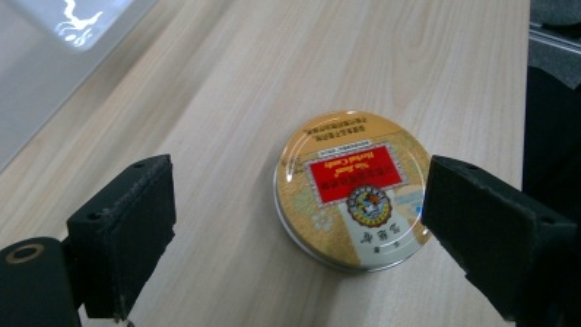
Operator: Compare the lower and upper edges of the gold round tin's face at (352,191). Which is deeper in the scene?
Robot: upper
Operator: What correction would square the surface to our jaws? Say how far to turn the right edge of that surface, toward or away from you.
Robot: turn it toward me by 1 deg
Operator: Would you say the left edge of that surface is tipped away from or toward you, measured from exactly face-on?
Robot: toward
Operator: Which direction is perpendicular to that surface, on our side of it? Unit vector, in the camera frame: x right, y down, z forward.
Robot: [0.07, -0.41, -0.91]
